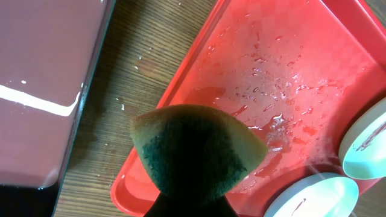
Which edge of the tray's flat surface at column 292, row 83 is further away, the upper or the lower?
lower

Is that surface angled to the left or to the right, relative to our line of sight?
right

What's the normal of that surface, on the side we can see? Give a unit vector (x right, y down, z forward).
[0.22, 0.49, -0.84]

